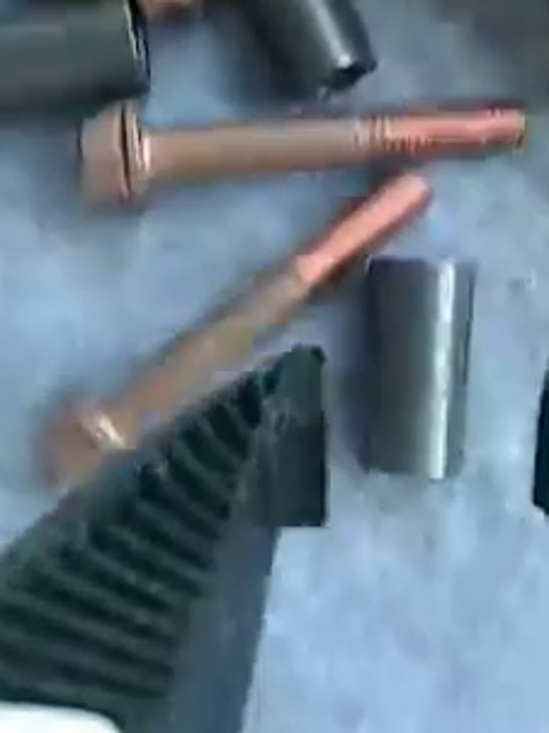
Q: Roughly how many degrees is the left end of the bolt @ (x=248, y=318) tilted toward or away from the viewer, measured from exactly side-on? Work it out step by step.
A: Ends: left (x=48, y=473); right (x=427, y=179)
Axis, right to left (right, down, forward): (-0.78, 0.62, -0.01)
Result: toward by 1°
